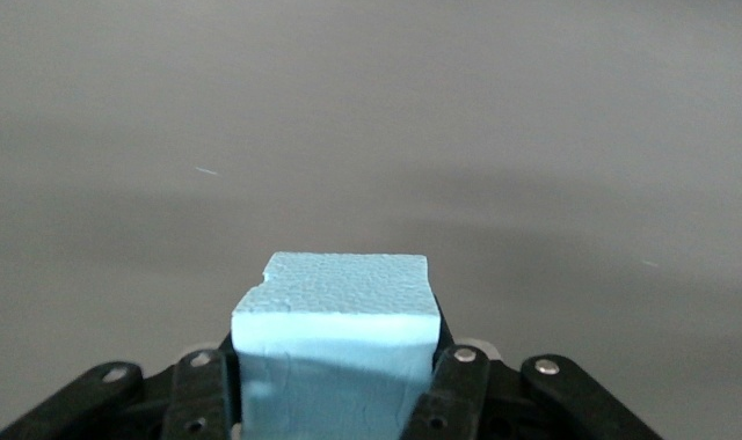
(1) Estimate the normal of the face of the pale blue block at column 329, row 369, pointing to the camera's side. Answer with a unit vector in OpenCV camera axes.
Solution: x=0.01, y=0.28, z=-0.96
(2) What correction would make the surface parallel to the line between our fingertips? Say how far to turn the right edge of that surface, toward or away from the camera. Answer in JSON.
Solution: {"turn": "toward", "degrees": 1}
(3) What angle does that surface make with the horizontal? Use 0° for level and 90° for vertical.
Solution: 4°
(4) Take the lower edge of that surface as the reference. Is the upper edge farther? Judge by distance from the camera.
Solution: No
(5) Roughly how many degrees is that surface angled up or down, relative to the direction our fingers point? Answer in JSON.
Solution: {"direction": "down", "degrees": 5}
